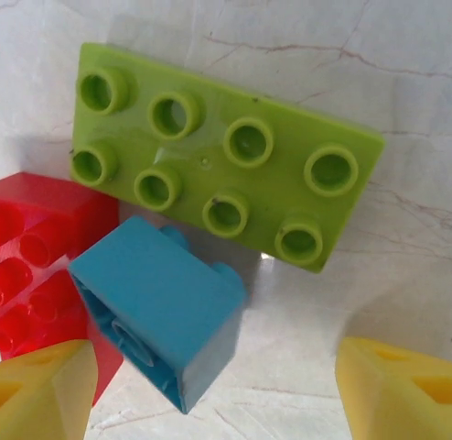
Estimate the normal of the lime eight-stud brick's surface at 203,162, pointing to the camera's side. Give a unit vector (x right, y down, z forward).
(-0.23, 0.37, -0.90)

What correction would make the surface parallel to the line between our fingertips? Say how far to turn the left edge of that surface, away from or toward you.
turn it 15° toward me

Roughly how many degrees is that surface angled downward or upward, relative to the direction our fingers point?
4° up

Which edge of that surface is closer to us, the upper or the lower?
upper

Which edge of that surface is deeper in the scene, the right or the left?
left

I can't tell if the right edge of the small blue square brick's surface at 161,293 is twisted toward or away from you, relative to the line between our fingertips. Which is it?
away

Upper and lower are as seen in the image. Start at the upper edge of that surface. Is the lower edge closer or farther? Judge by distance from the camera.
closer

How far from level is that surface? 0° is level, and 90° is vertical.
66°

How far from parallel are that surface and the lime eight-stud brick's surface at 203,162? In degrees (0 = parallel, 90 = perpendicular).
65°

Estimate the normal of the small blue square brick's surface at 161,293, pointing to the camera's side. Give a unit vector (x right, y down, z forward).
(0.18, -0.61, -0.77)

